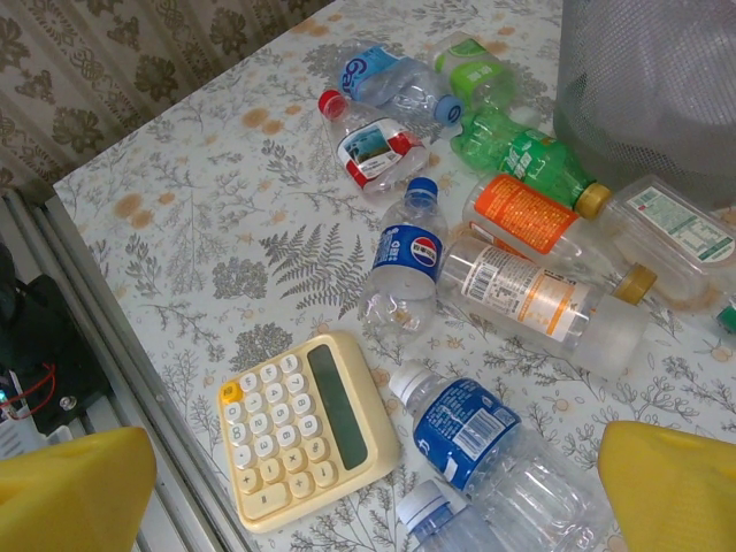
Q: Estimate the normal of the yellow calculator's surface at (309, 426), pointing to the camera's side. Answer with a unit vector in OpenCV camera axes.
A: (-0.19, -0.53, -0.83)
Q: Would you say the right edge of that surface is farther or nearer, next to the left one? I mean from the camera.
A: nearer
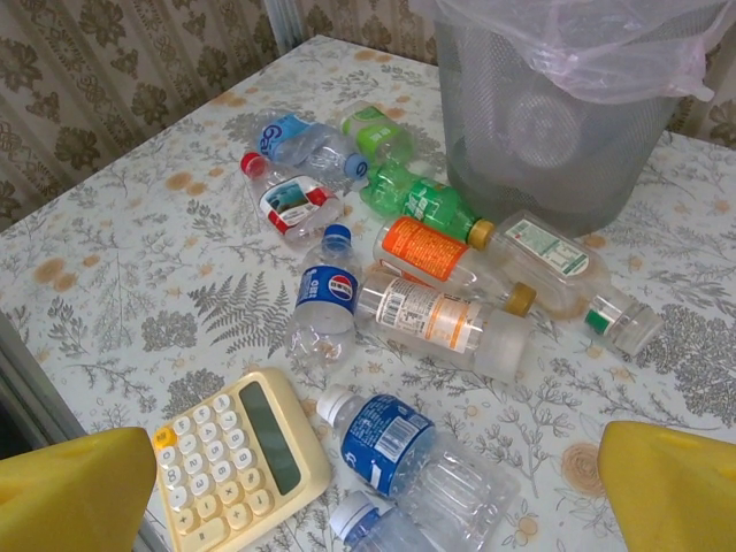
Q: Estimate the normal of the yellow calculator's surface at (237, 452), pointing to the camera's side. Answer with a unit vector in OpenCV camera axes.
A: (-0.14, -0.62, -0.78)
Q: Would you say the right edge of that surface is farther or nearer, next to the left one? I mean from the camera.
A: nearer
